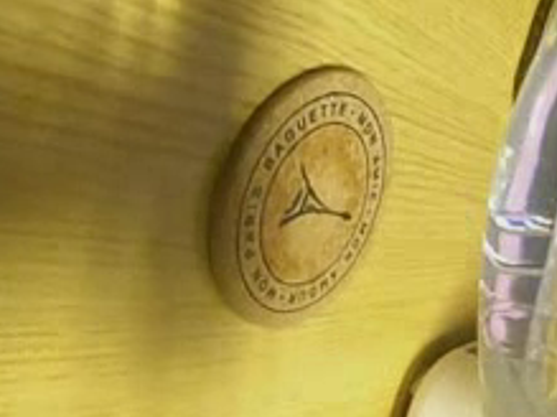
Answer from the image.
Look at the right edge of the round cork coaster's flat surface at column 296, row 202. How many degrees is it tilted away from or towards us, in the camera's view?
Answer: away by 53 degrees
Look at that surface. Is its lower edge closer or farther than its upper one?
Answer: farther
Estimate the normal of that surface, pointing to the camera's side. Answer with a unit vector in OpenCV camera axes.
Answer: (0.77, 0.24, -0.59)
